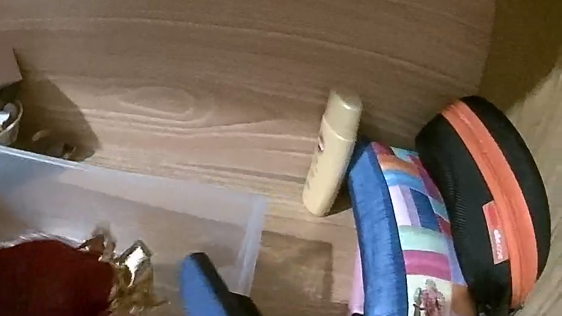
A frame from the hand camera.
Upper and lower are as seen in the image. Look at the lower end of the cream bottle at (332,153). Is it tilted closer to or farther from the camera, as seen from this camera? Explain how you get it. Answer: Ends: lower (313,213); upper (348,91)
Axis, upper to lower (right, down, forward): (-0.19, 0.82, 0.54)
Result: farther from the camera
